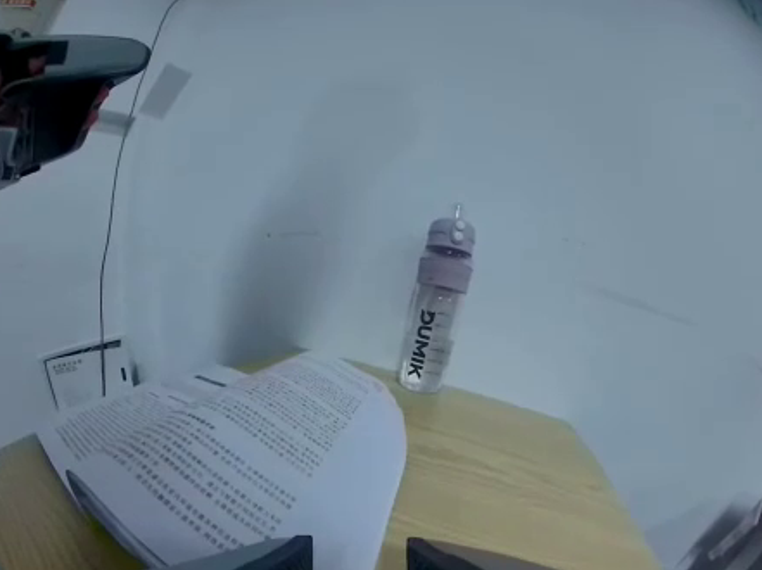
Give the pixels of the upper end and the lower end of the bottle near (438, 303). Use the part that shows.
(459, 206) and (415, 391)
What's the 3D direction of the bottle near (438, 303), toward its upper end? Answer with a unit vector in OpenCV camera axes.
(0.19, -0.98, 0.07)
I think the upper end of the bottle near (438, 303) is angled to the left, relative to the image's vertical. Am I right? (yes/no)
no
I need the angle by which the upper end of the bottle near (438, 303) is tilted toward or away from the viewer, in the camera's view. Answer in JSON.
{"direction": "away", "degrees": 3}
